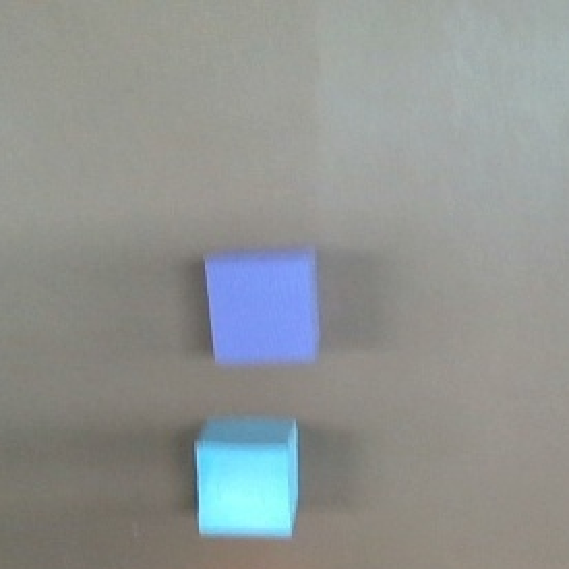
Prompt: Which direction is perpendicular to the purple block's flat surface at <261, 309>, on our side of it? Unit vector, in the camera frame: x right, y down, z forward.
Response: x=-0.13, y=0.15, z=-0.98

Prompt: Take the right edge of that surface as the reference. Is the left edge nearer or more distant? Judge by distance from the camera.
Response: More distant.

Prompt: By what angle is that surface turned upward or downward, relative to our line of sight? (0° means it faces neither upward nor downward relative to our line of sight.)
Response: 10 deg down.

